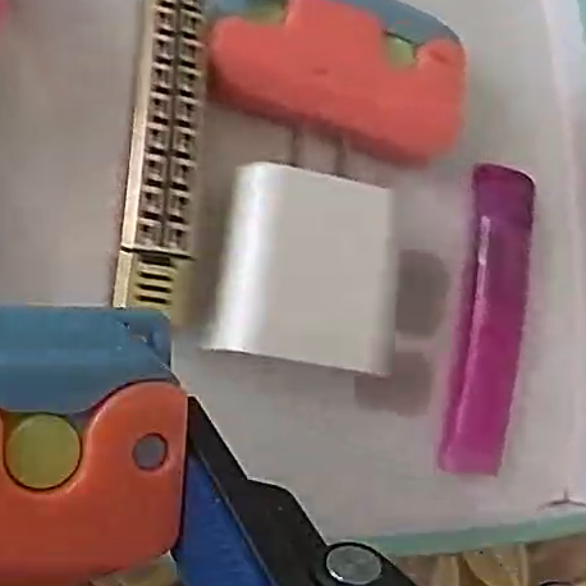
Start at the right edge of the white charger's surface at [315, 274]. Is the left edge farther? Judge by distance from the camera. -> no
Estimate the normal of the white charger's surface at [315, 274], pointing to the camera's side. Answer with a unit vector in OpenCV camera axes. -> x=0.34, y=-0.09, z=-0.94
